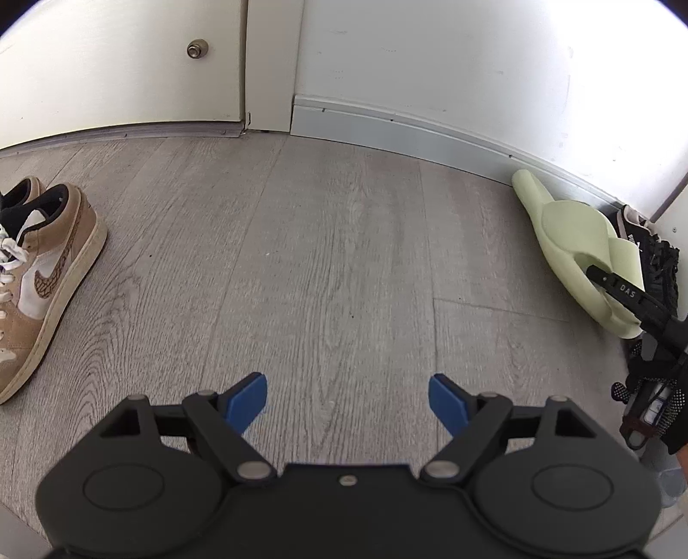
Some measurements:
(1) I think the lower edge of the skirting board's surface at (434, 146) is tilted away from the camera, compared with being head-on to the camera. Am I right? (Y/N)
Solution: Y
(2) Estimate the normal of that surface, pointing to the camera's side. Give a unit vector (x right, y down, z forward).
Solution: [-0.07, 0.79, -0.61]
